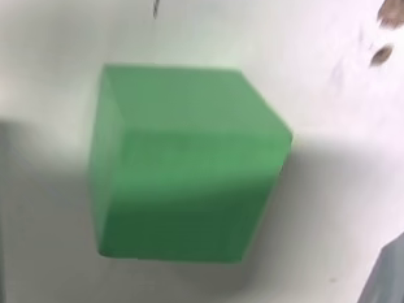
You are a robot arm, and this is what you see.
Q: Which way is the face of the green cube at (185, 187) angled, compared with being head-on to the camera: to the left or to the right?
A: right
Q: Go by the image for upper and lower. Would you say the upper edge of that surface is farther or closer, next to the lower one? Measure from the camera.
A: closer
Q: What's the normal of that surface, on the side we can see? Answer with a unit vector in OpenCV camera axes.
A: (0.28, 0.46, -0.84)
